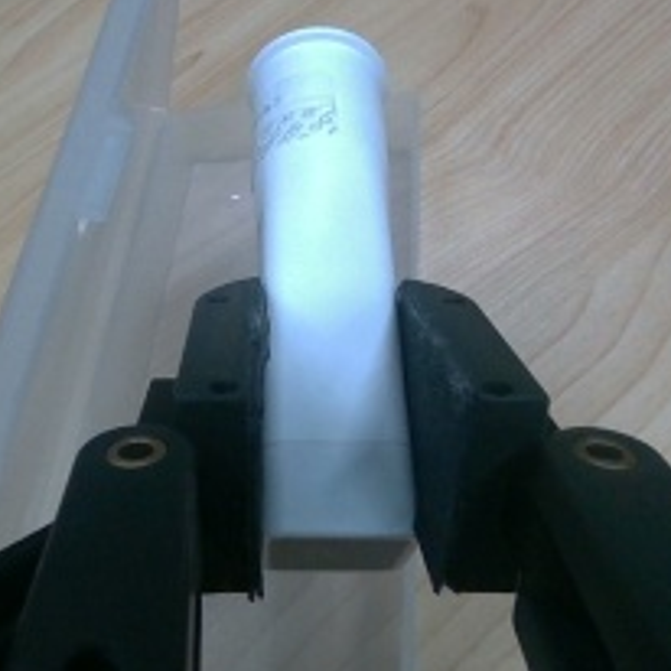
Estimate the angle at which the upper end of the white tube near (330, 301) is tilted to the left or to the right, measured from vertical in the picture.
4° left

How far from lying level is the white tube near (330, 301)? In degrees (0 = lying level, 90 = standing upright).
3°

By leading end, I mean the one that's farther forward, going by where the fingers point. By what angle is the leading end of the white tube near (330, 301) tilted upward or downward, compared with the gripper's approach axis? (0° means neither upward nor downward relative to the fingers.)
44° up

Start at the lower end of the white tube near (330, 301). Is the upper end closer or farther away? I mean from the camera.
Farther away

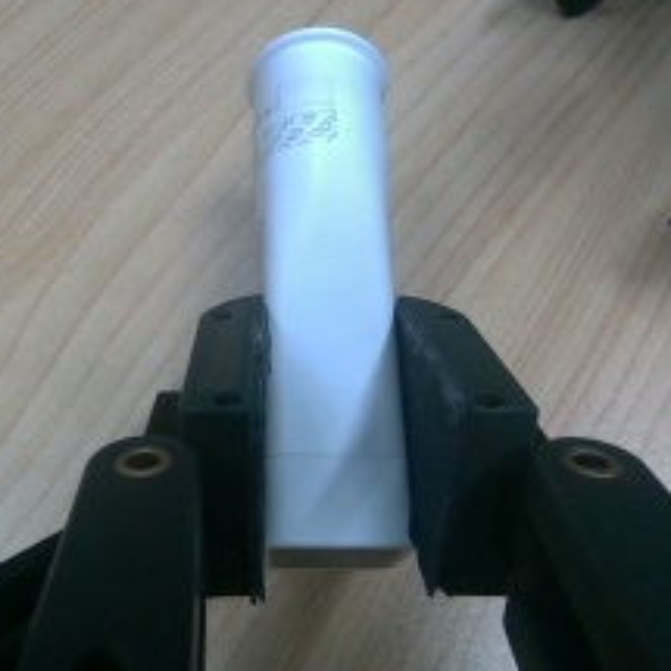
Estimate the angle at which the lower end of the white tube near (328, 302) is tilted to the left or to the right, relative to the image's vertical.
3° right

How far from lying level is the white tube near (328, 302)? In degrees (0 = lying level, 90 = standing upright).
16°

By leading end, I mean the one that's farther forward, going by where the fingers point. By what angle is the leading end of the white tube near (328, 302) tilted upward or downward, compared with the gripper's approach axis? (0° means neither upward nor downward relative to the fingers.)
60° up

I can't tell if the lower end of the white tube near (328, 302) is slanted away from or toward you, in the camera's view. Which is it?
Toward

